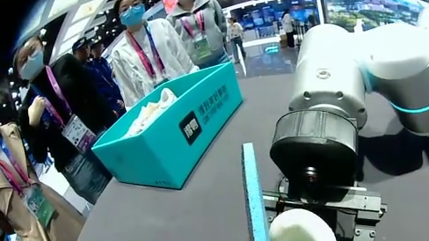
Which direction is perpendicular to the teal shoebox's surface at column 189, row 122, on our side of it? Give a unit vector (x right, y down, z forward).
x=0.82, y=-0.08, z=-0.57
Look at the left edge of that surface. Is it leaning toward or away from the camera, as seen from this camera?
Toward
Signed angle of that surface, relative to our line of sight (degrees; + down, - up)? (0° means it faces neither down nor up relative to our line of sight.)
-8
